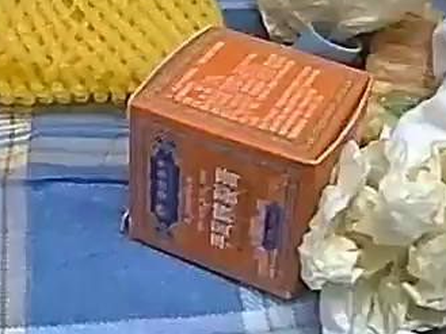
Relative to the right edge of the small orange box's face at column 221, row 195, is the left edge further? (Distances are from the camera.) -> Yes.
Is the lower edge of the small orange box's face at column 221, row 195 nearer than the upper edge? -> No.
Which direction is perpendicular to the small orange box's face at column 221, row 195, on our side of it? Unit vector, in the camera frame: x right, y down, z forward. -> (-0.43, 0.54, -0.72)
